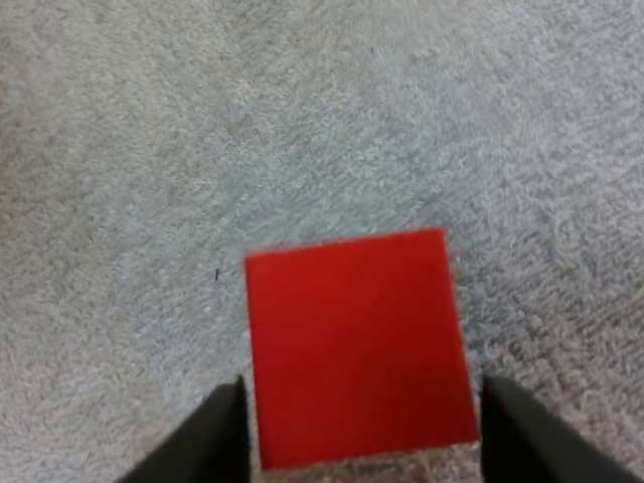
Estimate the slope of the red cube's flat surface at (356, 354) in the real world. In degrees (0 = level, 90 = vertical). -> 3°
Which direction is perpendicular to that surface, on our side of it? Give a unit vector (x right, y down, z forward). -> x=-0.06, y=-0.25, z=-0.97
